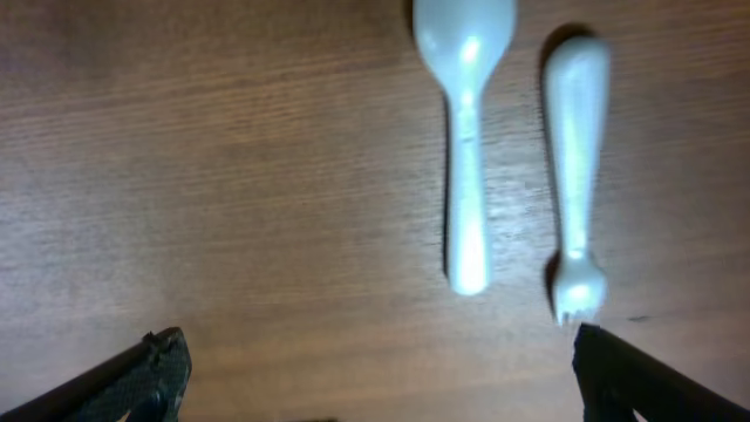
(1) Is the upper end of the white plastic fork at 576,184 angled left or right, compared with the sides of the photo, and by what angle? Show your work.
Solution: Ends: upper 576,37; lower 576,326
Result: 0°
